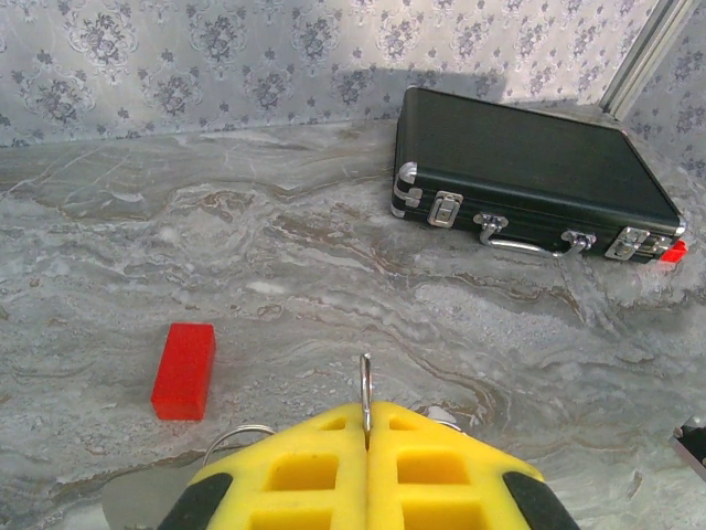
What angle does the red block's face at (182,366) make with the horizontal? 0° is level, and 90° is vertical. 2 deg
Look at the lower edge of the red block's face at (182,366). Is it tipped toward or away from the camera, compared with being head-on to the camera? toward
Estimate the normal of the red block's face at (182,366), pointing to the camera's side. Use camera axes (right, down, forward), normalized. (0.18, -0.67, -0.72)
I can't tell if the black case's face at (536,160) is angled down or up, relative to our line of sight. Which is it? up
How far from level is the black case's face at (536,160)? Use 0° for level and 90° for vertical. 0 deg
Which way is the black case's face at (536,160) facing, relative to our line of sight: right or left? right
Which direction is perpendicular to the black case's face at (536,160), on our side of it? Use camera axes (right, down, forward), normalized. (0.15, -0.67, -0.73)
